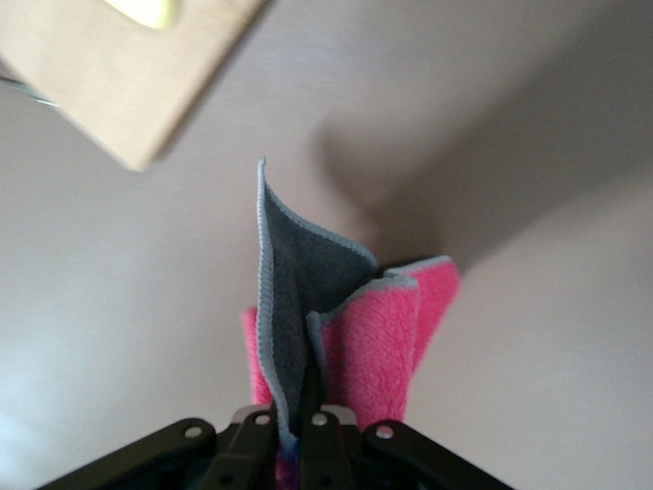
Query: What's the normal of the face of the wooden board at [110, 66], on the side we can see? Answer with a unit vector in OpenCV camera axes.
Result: (-0.16, 0.57, -0.81)
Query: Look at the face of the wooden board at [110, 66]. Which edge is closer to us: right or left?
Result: Right
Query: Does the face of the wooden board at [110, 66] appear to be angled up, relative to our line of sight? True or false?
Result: False
